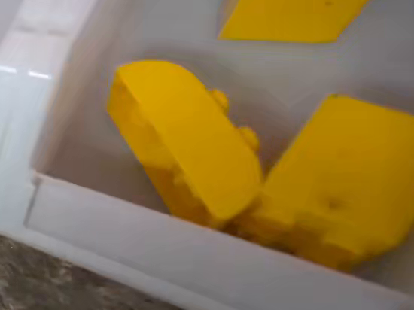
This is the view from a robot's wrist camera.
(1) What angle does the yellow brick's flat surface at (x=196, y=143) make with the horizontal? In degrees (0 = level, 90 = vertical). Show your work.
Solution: Normal (right, down, forward): [0.19, -0.35, -0.92]
Up: [0.19, -0.39, -0.90]
Result: 3°
